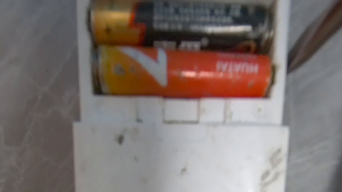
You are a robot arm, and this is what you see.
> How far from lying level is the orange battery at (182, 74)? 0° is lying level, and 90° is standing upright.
21 deg.
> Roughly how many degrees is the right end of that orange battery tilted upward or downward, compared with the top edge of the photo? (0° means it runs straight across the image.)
2 deg downward.
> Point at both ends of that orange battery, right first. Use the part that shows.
(273, 78) and (92, 70)
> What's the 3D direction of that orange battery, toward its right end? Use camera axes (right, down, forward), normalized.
(1.00, 0.03, -0.01)
